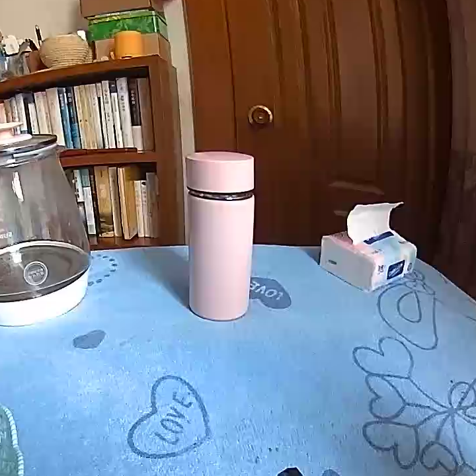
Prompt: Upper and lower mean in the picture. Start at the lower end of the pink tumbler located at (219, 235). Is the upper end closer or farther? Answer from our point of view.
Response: Closer.

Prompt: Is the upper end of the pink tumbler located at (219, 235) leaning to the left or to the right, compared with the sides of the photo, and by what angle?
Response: 0°.

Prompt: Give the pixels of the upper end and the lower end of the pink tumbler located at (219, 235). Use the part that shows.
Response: (217, 151) and (218, 320)

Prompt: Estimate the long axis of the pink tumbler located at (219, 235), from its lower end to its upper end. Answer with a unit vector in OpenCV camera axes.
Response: (0.04, -0.95, -0.32)

